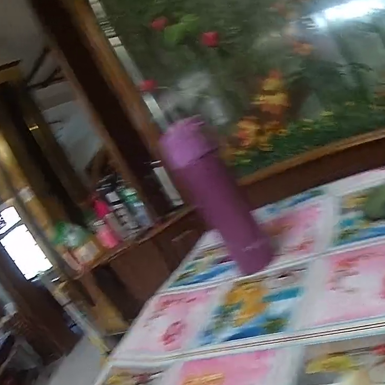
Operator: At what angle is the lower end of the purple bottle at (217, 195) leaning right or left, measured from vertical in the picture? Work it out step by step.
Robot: Ends: lower (262, 268); upper (172, 124)
Result: 32 degrees right
